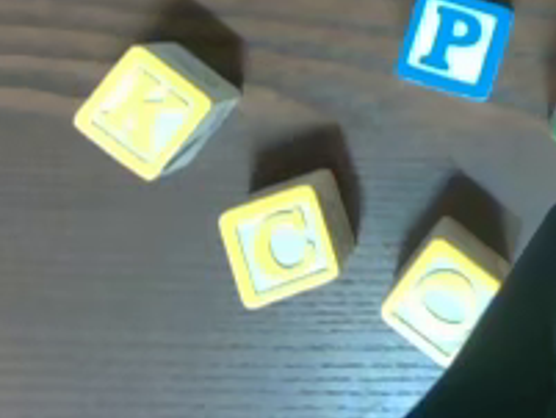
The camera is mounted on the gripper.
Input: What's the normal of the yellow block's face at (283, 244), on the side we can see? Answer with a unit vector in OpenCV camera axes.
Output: (-0.23, 0.18, -0.96)
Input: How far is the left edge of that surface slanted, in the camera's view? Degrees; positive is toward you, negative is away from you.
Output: -13
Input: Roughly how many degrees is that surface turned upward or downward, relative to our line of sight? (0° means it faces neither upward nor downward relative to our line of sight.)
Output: 13 deg downward
